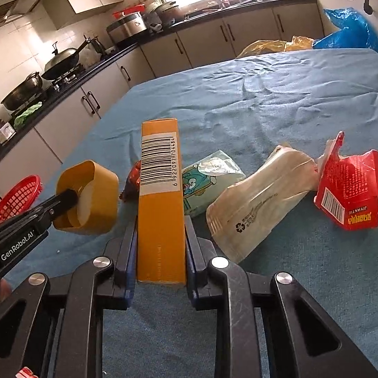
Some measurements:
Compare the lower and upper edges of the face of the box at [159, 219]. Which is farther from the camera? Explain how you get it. Normal (right, down, forward): (-0.06, -0.38, -0.92)
Result: Upper.
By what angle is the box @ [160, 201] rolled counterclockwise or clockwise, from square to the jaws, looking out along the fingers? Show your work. Ends: upper [158, 119]; lower [162, 284]
Axis, lower to upper (right, down, forward): (-0.08, -0.92, 0.38)
Fingers: (-0.14, -0.36, 0.92)
Result: 1 degree counterclockwise.
